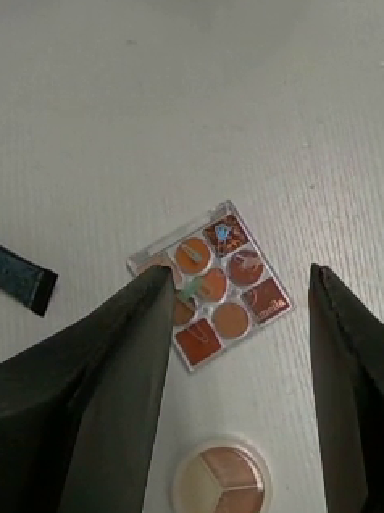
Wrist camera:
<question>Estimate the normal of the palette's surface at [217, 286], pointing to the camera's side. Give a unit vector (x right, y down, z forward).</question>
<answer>(-0.09, -0.20, -0.98)</answer>
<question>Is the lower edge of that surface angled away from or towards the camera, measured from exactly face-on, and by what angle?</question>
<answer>9 degrees towards</answer>
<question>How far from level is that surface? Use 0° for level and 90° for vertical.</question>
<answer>2 degrees</answer>
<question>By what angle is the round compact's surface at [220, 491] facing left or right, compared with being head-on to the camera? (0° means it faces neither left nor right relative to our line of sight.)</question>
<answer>3 degrees left</answer>
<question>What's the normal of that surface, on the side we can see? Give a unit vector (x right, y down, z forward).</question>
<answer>(-0.09, -0.19, -0.98)</answer>
